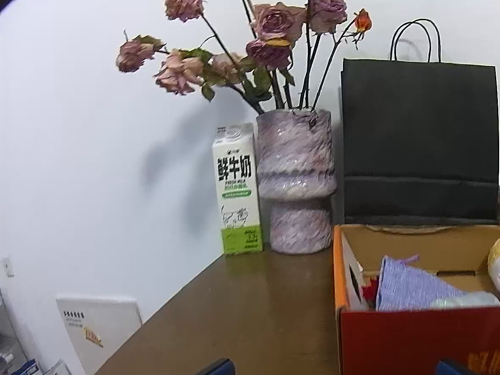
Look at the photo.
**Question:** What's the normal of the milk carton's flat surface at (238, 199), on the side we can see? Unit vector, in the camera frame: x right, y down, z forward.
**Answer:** x=-0.10, y=0.07, z=-0.99

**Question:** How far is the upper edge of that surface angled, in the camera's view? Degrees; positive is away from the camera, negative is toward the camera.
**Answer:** -6

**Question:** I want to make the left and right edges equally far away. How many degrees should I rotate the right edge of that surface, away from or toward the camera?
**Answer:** turn it 8 degrees away from the camera

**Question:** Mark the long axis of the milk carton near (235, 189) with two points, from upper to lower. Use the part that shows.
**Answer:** (230, 125) and (243, 253)

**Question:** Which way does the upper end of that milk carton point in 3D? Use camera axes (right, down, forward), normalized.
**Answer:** x=-0.11, y=-0.99, z=-0.05

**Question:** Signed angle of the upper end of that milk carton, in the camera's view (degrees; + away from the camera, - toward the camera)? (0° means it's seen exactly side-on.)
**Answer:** -3

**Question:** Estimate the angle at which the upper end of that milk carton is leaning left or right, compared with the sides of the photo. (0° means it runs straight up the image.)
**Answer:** 6 degrees left

